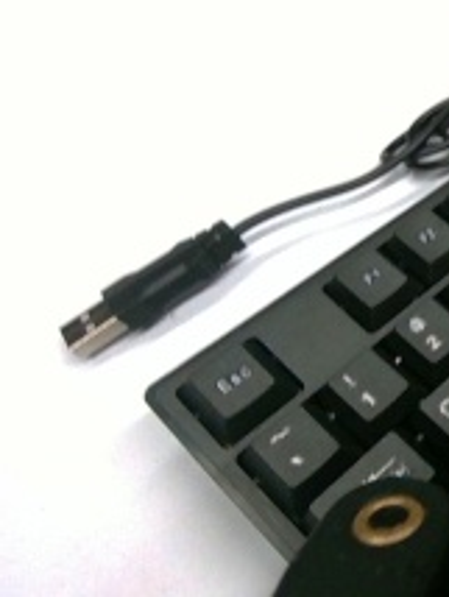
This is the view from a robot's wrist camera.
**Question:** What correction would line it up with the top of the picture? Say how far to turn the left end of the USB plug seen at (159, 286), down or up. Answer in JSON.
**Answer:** {"turn": "up", "degrees": 34}

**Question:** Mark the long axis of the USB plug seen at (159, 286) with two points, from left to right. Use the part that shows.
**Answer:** (68, 347) and (237, 234)

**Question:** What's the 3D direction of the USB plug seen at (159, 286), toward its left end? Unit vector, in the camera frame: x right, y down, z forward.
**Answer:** x=-0.77, y=0.64, z=-0.03

